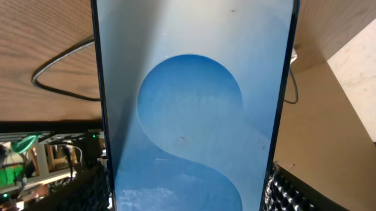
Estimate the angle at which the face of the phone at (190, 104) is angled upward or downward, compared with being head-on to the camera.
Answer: 18 deg down
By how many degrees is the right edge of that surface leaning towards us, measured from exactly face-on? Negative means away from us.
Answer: -1
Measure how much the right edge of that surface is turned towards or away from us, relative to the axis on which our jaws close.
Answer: 1 deg away
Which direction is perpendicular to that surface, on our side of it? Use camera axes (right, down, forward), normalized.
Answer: [0.00, 0.31, -0.95]
